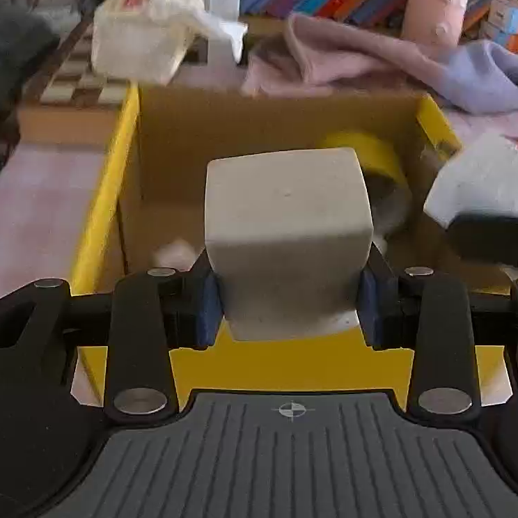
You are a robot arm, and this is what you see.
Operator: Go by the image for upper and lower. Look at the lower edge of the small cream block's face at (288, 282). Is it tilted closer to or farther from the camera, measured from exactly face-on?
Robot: Farther.
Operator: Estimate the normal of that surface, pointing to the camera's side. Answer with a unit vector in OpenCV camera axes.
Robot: (0.00, 0.75, -0.66)
